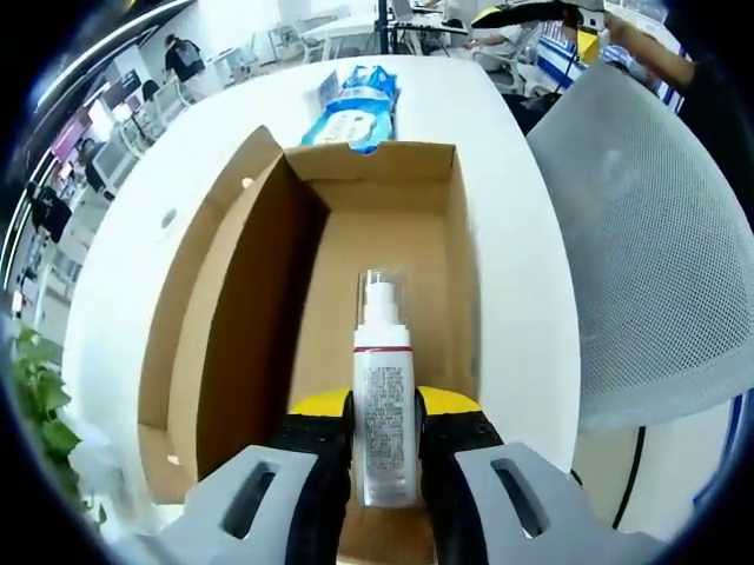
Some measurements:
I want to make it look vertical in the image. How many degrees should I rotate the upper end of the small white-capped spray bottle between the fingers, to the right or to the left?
turn it right by 2°

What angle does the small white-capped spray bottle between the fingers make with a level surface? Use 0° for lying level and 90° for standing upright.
5°

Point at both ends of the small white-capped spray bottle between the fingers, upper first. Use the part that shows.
x=380, y=269 and x=388, y=507

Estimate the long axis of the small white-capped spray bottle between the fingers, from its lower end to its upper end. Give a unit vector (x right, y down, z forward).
[-0.01, -0.88, 0.48]

